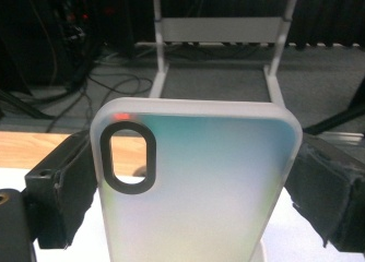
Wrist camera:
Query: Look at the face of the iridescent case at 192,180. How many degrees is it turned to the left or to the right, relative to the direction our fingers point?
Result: 0°
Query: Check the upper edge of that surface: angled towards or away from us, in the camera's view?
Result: Towards
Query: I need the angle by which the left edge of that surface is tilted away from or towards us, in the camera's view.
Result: Towards by 7°
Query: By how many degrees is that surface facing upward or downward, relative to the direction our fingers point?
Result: Down by 11°
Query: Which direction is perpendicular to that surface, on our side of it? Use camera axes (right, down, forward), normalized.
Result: [0.07, 0.49, -0.87]
